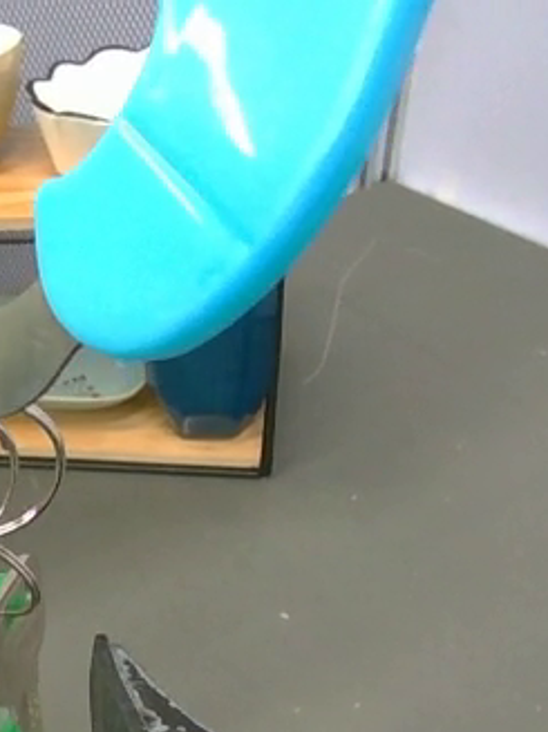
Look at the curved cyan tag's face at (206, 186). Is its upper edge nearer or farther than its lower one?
Farther.
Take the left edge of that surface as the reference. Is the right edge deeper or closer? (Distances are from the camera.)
Closer.
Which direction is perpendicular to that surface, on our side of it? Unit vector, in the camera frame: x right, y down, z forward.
[-0.51, -0.08, -0.85]
